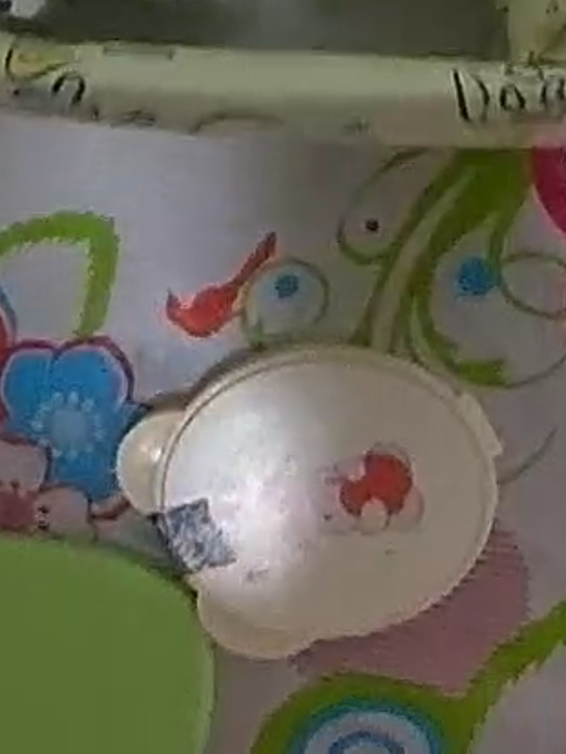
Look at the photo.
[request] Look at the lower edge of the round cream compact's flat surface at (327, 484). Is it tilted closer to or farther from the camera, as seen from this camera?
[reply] farther from the camera
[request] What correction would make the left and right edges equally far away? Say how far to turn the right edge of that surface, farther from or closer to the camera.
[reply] turn it farther from the camera by 1°
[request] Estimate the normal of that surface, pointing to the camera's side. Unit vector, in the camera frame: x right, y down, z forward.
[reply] [-0.06, 0.20, -0.98]
